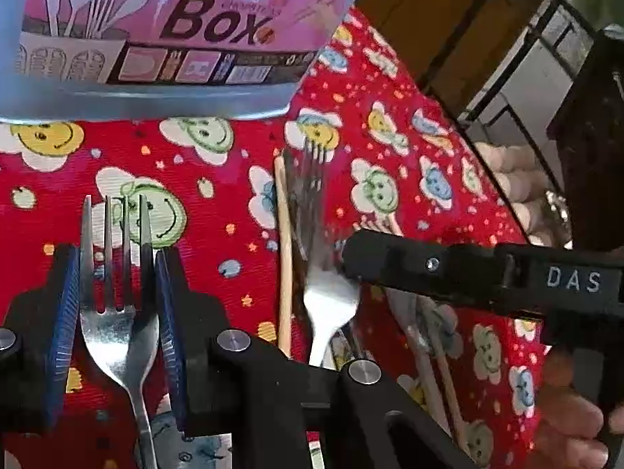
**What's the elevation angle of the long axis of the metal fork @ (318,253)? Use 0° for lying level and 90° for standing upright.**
4 degrees

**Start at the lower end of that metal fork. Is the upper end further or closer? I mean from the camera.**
further

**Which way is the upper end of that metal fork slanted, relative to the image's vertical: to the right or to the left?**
left

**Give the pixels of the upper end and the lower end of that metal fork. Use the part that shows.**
(294,143) and (334,363)

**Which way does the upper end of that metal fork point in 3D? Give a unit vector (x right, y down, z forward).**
x=-0.17, y=-0.82, z=0.55

